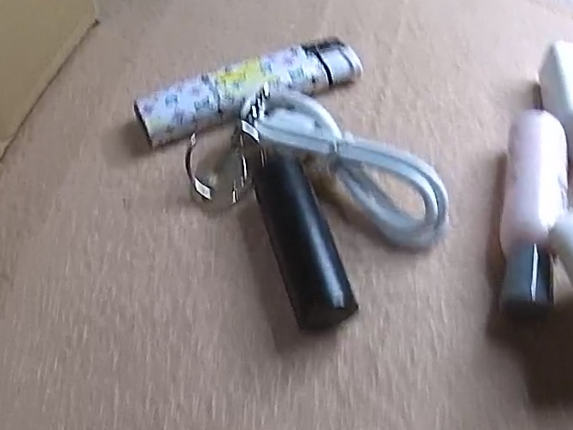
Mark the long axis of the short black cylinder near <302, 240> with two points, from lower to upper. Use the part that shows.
<333, 327> and <271, 154>
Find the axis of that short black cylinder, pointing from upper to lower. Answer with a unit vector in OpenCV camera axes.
[0.28, 0.79, -0.55]
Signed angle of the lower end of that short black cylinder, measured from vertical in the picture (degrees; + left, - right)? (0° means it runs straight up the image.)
-20
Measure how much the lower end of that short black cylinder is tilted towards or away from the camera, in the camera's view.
31 degrees towards
